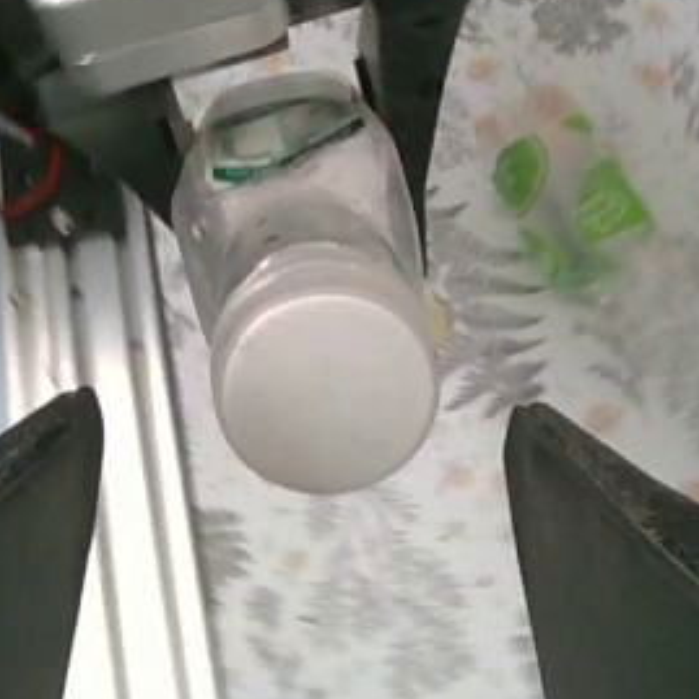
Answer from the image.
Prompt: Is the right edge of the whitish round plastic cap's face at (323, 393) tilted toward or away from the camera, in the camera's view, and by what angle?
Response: 5° away

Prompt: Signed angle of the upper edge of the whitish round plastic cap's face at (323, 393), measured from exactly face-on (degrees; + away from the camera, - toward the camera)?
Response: -24

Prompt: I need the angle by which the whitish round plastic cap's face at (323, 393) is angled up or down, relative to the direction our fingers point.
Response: 32° up

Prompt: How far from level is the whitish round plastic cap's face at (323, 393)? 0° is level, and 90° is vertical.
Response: 42°

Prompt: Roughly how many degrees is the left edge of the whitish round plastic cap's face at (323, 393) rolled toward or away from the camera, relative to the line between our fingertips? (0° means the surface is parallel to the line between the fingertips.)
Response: 5° toward

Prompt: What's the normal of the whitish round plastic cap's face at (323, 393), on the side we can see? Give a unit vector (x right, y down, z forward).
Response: x=0.11, y=0.36, z=-0.93

